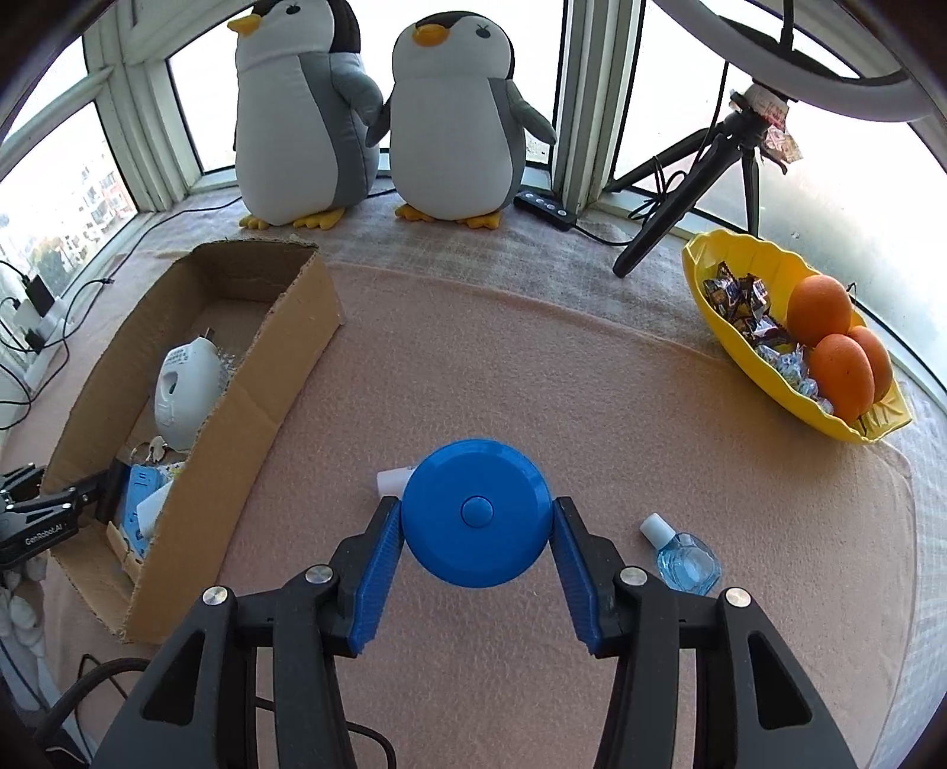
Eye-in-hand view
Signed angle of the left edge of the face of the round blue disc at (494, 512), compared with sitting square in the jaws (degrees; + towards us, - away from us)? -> 0
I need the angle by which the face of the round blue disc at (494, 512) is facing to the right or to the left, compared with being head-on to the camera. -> to the right by 3 degrees
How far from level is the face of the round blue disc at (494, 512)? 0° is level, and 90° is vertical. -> 10 degrees
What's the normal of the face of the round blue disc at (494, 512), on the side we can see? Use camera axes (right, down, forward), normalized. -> x=0.00, y=-0.39, z=-0.92
